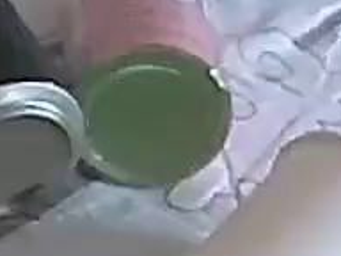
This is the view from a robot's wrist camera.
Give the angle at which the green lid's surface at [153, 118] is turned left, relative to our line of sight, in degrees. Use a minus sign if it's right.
-6
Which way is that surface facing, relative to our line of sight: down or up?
Down.
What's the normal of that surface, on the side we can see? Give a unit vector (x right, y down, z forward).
[0.10, 0.56, -0.82]
